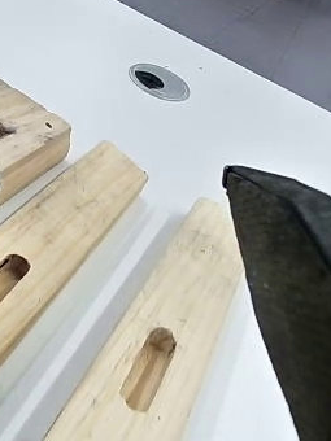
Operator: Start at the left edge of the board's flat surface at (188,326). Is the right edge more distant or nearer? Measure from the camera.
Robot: more distant
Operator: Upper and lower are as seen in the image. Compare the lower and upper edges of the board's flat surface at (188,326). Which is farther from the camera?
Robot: the upper edge
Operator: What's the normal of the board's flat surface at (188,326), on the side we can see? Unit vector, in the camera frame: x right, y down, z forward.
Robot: (0.37, -0.64, -0.68)
